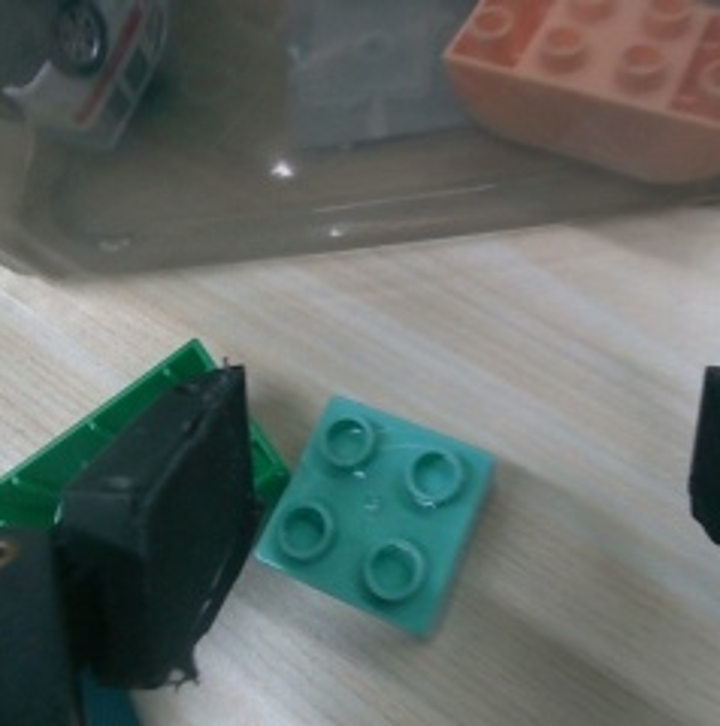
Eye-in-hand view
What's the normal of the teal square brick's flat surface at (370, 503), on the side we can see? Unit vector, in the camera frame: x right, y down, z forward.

[-0.17, -0.40, -0.90]

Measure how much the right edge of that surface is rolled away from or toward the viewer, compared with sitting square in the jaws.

6 deg toward

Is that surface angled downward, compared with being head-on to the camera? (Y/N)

N

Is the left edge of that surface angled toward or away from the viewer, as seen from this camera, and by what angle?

9 deg away

